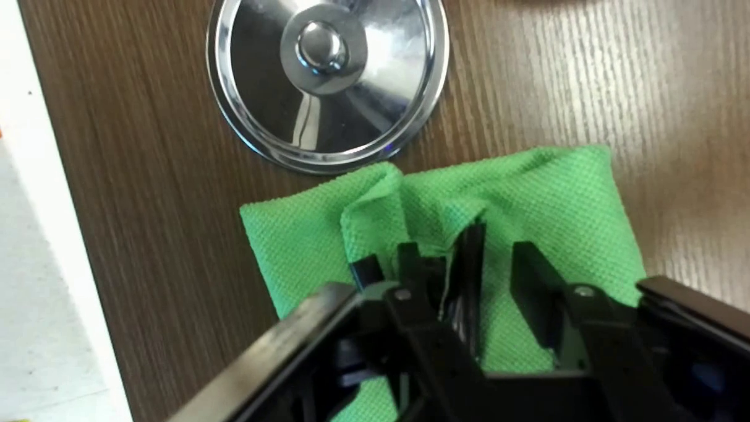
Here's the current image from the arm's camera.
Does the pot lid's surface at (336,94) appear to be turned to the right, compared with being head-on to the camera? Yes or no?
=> no
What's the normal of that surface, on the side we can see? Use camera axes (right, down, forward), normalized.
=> (-0.17, 0.11, -0.98)
